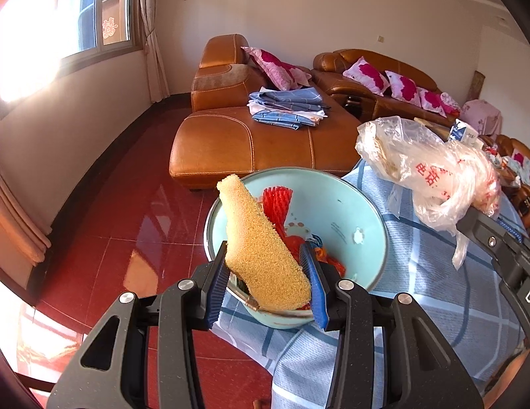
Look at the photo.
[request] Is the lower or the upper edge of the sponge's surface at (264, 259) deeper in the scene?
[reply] Upper
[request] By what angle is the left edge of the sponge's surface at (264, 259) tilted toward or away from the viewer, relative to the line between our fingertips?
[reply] Away by 6 deg
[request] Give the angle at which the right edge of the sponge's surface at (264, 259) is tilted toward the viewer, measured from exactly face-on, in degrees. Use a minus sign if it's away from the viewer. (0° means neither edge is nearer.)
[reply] 5
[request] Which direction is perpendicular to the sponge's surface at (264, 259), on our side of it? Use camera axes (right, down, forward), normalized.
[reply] [-0.08, -0.46, -0.88]
